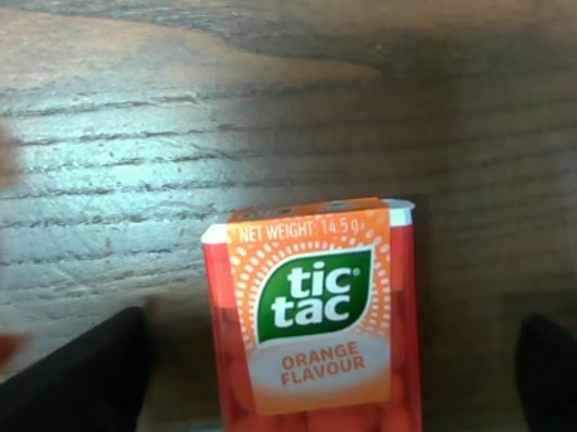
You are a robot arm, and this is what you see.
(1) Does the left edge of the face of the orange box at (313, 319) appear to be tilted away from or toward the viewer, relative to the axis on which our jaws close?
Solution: toward
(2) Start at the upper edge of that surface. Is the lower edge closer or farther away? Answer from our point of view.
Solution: farther away
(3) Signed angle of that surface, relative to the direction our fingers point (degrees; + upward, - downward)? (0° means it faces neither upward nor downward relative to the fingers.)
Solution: 25
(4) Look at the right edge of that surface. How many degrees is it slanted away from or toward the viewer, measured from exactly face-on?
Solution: away by 4°
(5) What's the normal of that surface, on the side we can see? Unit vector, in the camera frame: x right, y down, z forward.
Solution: x=0.01, y=0.14, z=-0.99
